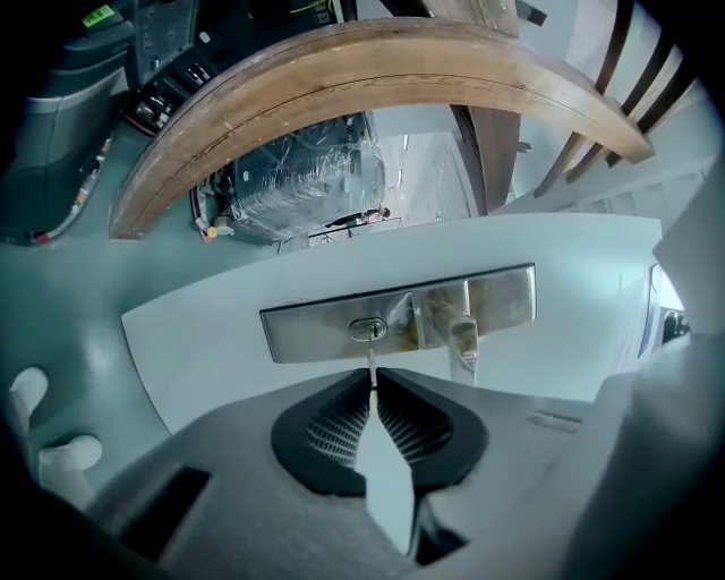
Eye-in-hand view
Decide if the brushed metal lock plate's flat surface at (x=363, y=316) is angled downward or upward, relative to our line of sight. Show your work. Normal (right, down, forward): (-0.11, 0.12, -0.99)
Result: downward
